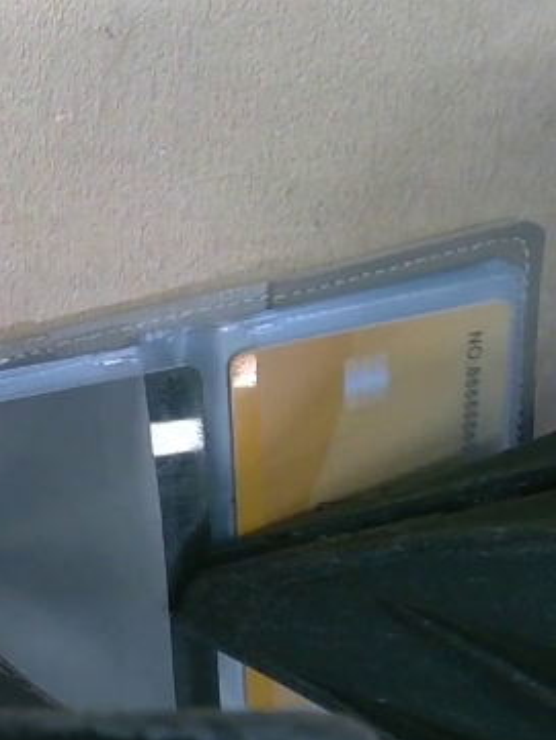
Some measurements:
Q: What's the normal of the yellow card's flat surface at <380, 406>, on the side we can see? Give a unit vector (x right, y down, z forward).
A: [0.57, 0.20, -0.79]
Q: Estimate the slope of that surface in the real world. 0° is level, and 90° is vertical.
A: 3 degrees
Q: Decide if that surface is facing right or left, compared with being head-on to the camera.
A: Right
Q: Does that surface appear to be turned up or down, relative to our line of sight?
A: Down
